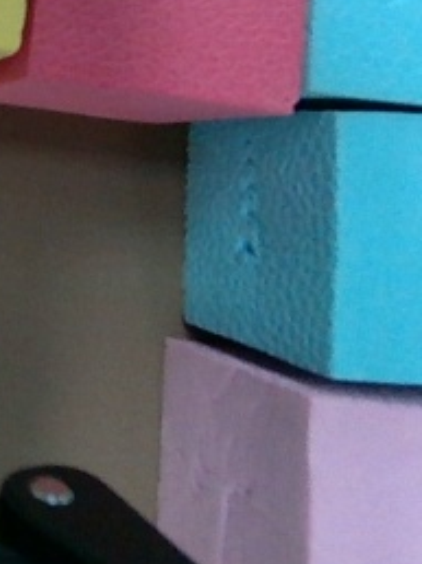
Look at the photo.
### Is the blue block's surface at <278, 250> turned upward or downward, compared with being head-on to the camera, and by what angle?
1 degree up

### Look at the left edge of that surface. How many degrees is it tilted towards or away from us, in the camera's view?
56 degrees away

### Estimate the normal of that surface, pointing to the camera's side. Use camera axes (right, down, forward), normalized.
(-0.86, -0.01, -0.51)

